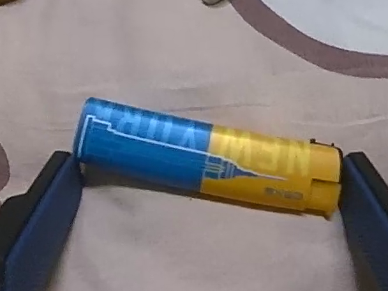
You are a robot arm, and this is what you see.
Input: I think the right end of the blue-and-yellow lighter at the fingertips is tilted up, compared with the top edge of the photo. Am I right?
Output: No
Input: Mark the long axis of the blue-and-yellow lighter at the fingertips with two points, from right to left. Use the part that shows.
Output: 340,187 and 77,125
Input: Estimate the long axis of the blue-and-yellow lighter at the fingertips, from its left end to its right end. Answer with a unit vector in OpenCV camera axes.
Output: x=0.97, y=0.24, z=-0.02
